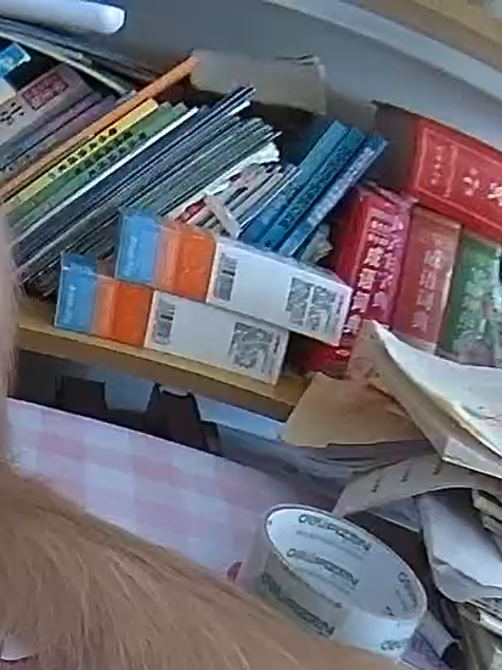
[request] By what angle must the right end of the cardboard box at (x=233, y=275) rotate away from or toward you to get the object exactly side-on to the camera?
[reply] turn it toward me by 11 deg
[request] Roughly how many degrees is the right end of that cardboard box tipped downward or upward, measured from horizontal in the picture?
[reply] downward by 18 deg
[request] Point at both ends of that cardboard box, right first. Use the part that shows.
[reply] (x=347, y=316) and (x=117, y=241)
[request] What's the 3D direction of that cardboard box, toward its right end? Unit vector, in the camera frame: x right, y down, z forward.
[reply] x=0.94, y=0.26, z=0.22
